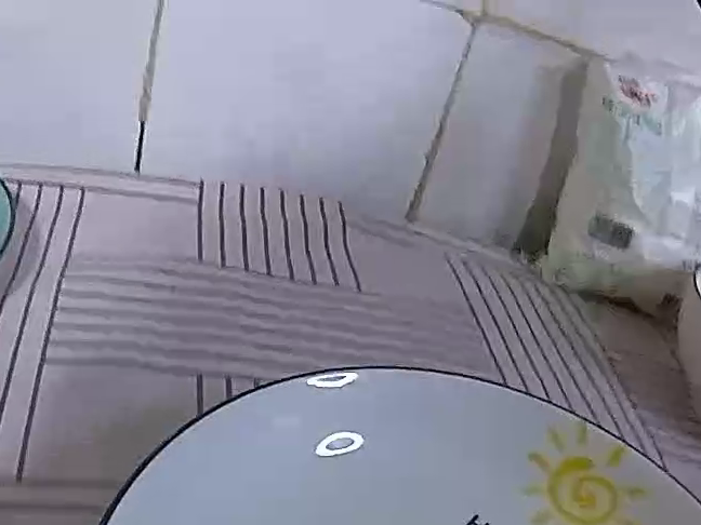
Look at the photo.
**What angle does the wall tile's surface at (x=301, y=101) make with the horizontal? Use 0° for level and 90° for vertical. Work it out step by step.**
Normal (right, down, forward): [0.17, 0.46, -0.87]
Up: [0.27, -0.85, -0.45]
Result: 88°

